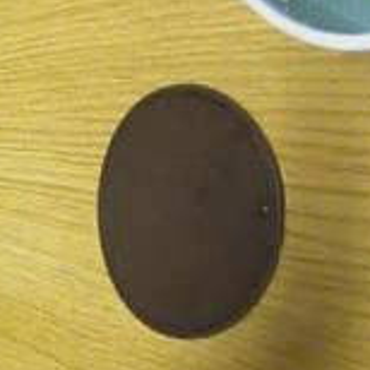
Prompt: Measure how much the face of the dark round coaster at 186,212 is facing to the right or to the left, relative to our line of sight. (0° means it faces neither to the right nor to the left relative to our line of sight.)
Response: 39 deg left

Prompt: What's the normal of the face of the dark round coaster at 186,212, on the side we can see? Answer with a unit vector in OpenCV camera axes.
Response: [-0.63, -0.01, -0.78]

